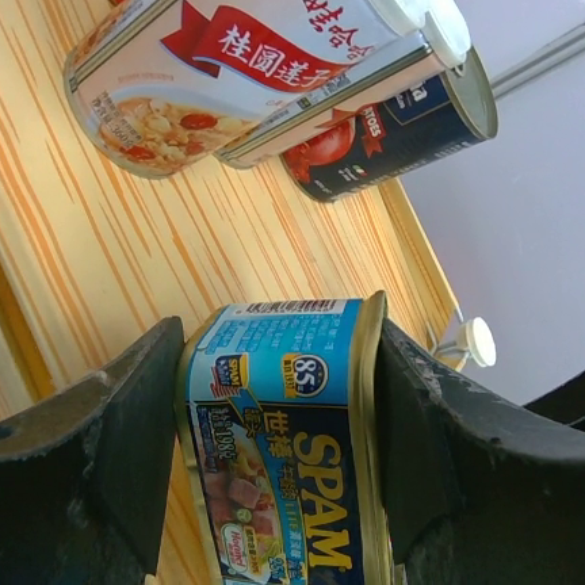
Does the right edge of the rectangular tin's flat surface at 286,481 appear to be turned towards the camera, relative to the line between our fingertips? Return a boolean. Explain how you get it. Normal (right, down, forward): [-0.29, 0.33, -0.90]
Line between the fingertips: [1.00, -0.01, 0.02]
Result: True
